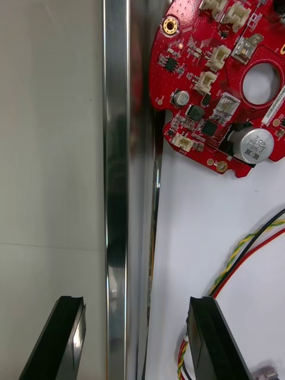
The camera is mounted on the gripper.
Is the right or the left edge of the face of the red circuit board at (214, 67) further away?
right

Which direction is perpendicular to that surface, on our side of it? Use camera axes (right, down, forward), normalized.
x=0.08, y=0.33, z=-0.94

